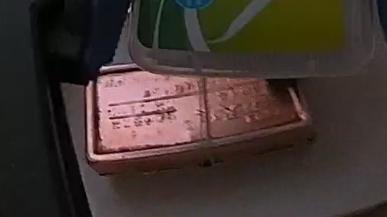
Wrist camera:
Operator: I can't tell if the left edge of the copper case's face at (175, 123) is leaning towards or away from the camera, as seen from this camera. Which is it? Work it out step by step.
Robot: Normal (right, down, forward): x=-0.19, y=-0.43, z=-0.88
Result: Away from the camera.
